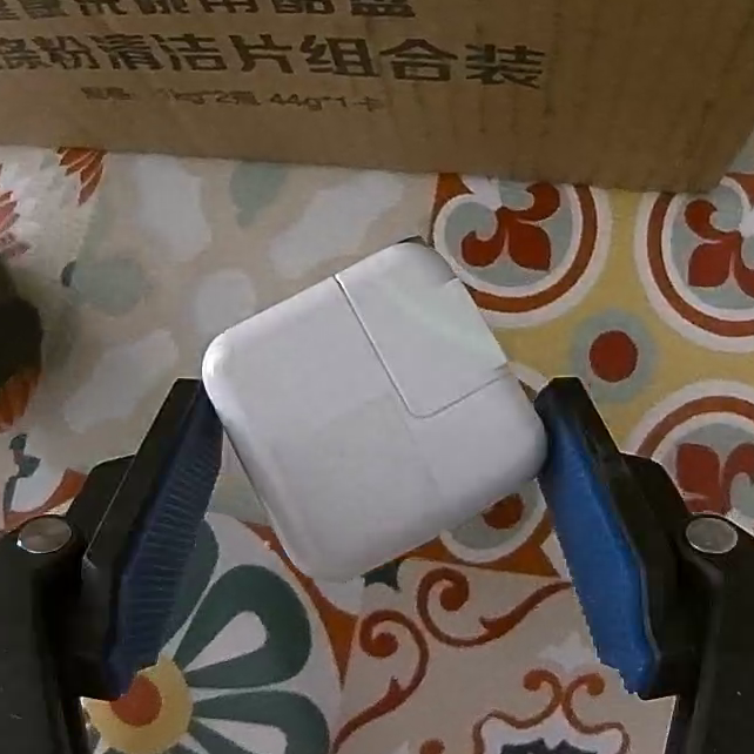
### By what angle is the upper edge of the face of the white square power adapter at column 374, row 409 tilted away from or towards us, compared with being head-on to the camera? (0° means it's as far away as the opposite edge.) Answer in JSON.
{"direction": "away", "degrees": 6}

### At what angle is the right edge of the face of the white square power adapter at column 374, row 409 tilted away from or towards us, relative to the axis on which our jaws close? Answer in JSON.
{"direction": "towards", "degrees": 3}

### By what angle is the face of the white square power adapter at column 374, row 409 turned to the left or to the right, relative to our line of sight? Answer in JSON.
{"direction": "left", "degrees": 3}

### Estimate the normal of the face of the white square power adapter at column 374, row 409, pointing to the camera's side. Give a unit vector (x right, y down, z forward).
[-0.06, -0.14, -0.99]

